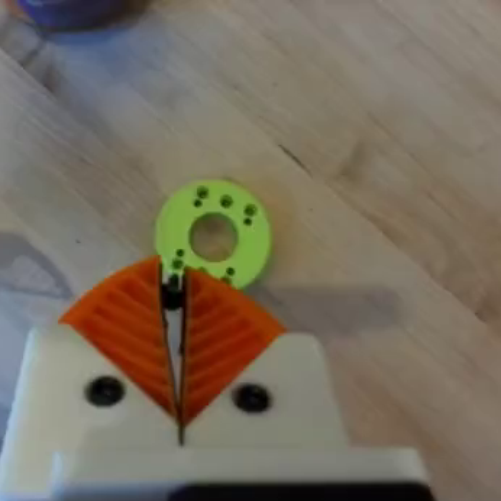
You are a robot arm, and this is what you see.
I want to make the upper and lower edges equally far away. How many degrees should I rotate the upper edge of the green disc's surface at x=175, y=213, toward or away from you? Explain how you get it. Normal (right, down, forward): (0.11, -0.05, -0.99)
Result: Turn it toward me by 7 degrees
